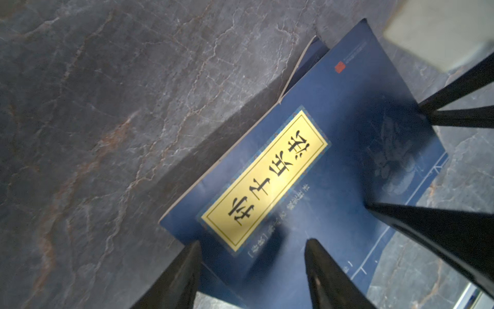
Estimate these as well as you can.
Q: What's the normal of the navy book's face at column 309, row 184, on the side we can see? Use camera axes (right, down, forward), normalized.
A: [0.19, -0.01, -0.98]
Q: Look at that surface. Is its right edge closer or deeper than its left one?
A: deeper
